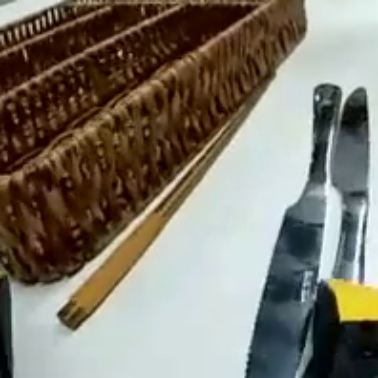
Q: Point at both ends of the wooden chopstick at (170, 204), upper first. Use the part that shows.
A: (269, 77) and (64, 324)
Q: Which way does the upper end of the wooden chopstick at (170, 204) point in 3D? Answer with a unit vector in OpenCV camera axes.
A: x=0.46, y=-0.59, z=0.66
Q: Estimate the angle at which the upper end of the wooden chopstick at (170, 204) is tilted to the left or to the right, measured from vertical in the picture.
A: 40 deg right
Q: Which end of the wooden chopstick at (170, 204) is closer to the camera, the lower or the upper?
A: lower
